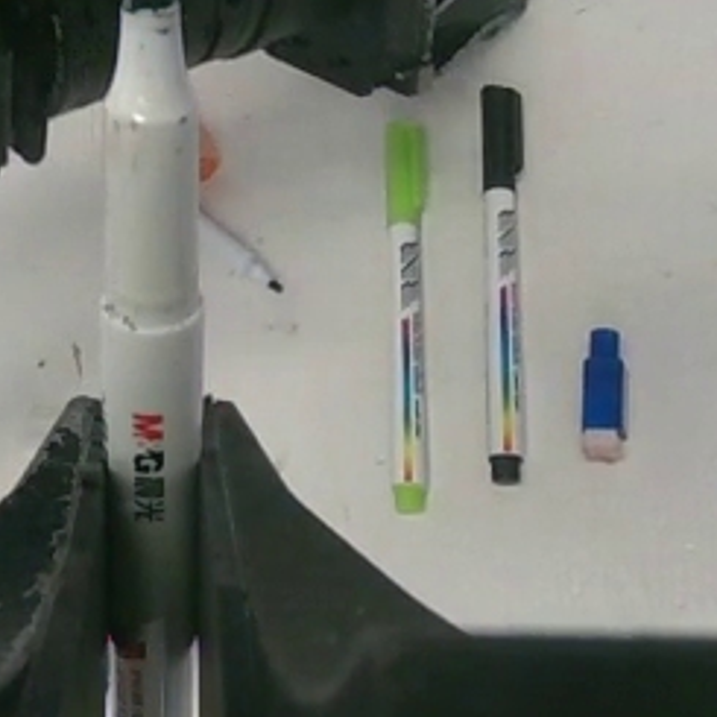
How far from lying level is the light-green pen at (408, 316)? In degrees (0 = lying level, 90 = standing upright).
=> 1 degree
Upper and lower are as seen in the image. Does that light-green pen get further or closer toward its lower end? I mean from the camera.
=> closer
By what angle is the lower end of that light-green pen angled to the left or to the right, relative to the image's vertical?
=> 1 degree to the right
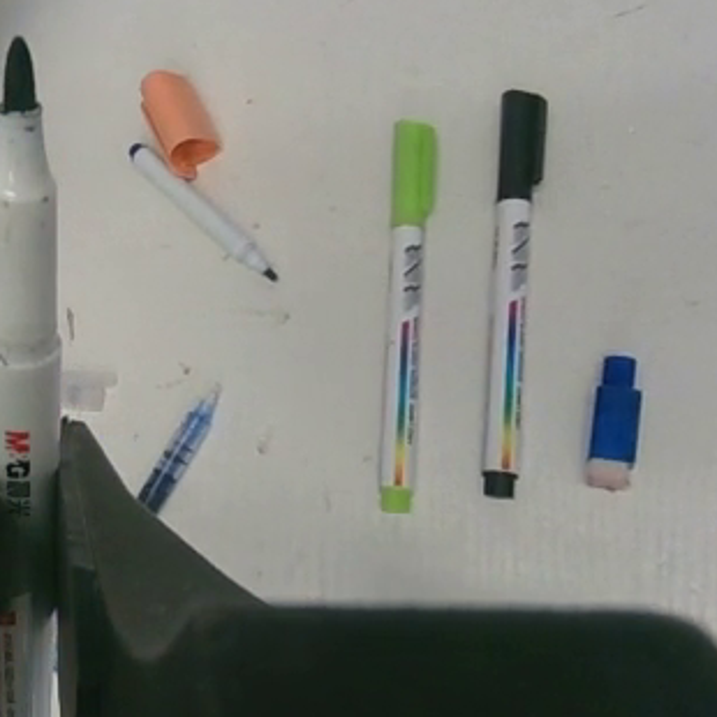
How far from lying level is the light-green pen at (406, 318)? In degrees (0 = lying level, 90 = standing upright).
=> 0 degrees
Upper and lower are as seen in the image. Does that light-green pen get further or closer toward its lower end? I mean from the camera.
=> closer
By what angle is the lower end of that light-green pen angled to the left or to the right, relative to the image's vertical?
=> 3 degrees to the left
